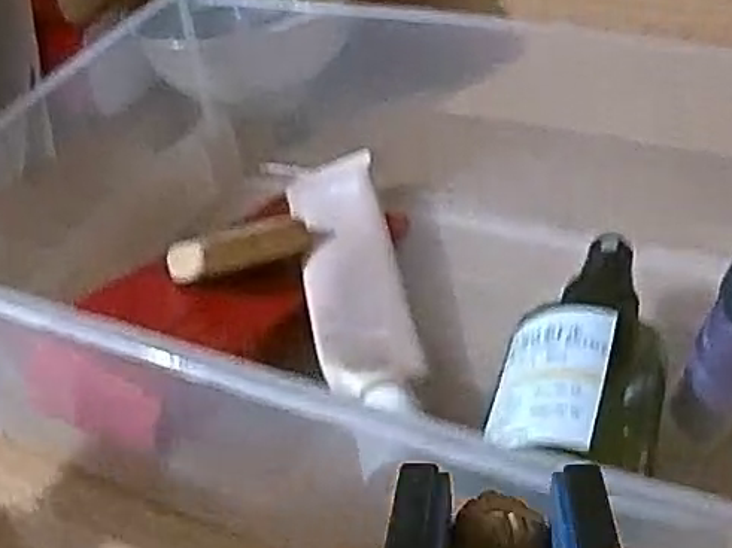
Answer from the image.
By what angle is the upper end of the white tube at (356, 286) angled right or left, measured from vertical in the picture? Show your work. Ends: upper (333, 155); lower (381, 417)
Result: left by 10°
